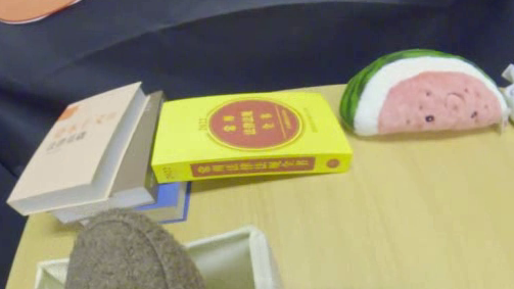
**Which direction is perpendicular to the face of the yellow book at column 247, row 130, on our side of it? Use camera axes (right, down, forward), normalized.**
(-0.02, -0.76, -0.65)

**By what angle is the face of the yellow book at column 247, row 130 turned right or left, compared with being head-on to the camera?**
left by 4 degrees

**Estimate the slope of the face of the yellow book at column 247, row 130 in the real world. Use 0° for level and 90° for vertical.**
9 degrees

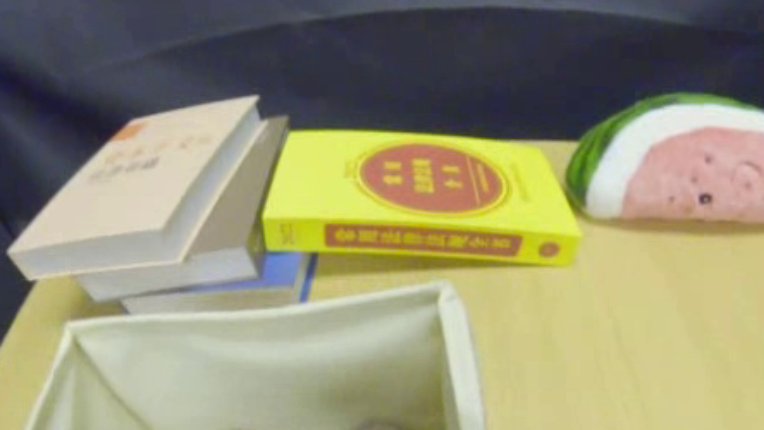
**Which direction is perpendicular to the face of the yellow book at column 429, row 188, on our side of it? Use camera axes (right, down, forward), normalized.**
(0.05, -0.81, -0.59)

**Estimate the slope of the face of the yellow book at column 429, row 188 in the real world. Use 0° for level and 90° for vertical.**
9 degrees

